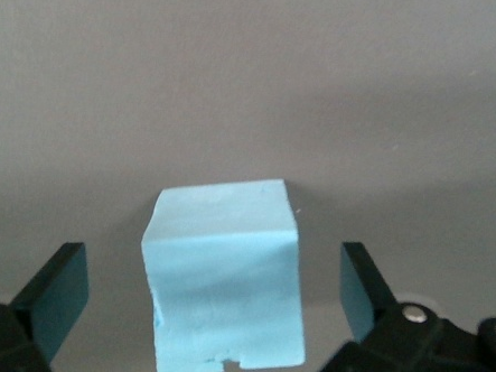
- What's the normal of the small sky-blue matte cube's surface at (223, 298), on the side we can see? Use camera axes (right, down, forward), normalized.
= (0.08, 0.29, -0.95)
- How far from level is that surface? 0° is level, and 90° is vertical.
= 2°
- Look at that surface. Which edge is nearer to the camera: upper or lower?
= the upper edge
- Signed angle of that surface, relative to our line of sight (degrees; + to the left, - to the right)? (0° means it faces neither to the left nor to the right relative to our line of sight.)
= -2
